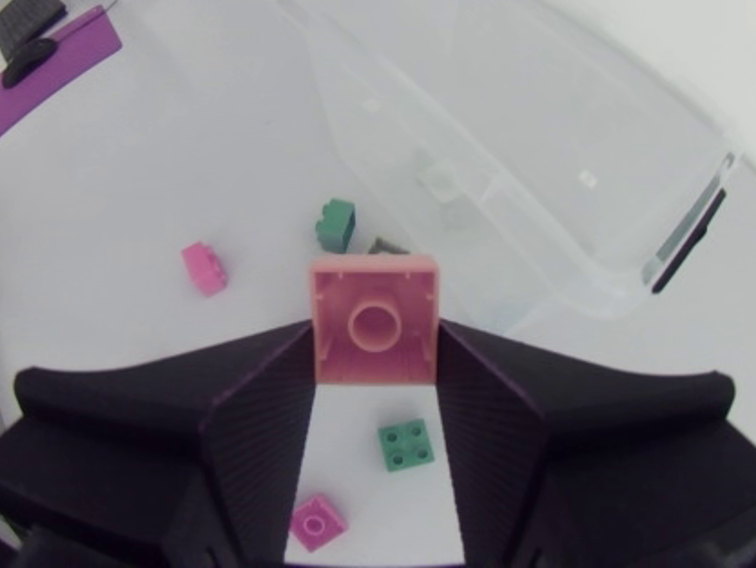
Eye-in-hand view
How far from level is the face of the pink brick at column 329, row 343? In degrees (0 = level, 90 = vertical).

34 deg.

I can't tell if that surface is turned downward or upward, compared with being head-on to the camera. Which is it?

Downward.

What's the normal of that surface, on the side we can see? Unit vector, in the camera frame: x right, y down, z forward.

x=-0.04, y=0.20, z=-0.98

